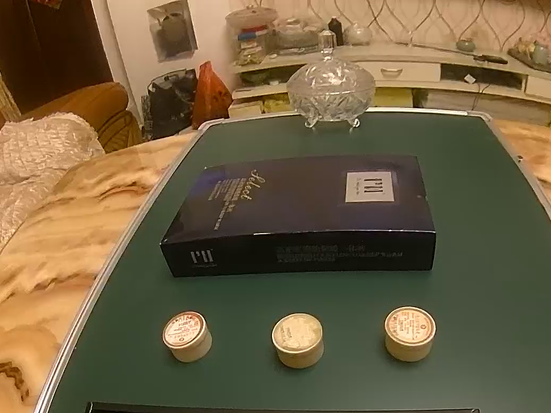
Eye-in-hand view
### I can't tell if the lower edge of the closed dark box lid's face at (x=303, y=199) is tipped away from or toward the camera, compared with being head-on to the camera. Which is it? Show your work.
Normal (right, down, forward): [-0.16, -0.83, -0.53]
Result: Toward.

